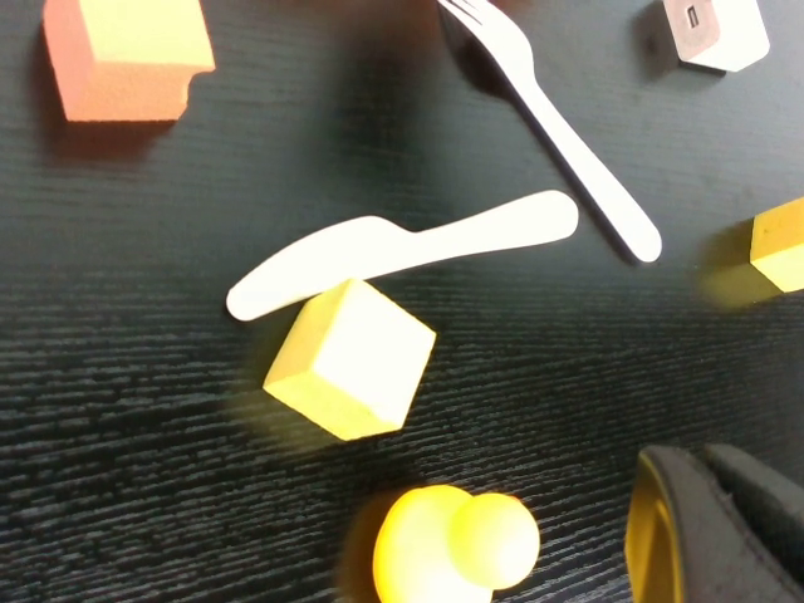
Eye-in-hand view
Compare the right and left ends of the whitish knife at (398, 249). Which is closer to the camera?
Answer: left
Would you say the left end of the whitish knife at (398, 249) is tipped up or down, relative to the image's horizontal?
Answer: down
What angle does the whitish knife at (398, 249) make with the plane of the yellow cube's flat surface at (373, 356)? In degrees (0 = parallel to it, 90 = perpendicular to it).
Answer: 0 degrees
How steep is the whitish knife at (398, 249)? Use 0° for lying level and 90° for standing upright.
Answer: 0 degrees
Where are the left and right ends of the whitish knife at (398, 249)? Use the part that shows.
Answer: (221, 286) and (577, 211)
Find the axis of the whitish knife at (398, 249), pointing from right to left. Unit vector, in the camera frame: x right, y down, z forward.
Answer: (-0.76, 0.20, -0.62)
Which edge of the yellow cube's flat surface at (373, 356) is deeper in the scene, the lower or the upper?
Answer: upper
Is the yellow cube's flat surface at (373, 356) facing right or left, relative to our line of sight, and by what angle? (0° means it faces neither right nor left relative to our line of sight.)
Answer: 32 degrees right
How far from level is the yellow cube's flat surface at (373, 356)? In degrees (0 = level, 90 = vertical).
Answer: 1 degree
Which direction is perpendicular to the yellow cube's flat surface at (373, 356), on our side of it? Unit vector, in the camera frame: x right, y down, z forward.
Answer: (0.55, -0.28, -0.79)
